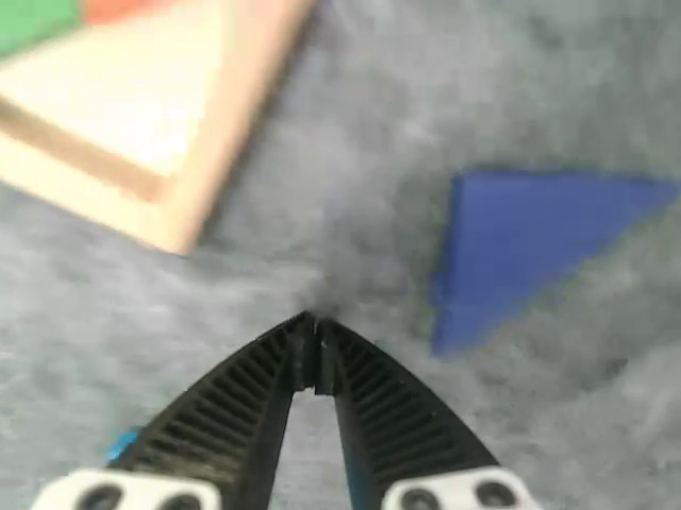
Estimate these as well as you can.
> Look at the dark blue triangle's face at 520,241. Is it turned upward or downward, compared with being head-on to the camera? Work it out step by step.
Normal (right, down, forward): [0.03, 0.40, -0.92]
Result: downward
